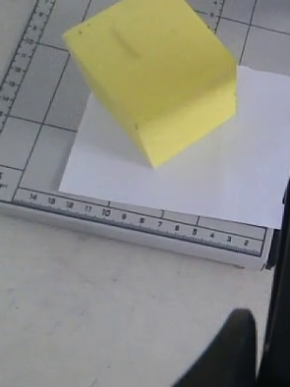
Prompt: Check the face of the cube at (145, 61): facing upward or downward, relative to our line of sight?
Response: up

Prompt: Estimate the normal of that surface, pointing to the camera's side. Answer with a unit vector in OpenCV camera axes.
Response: (-0.15, -0.29, -0.94)

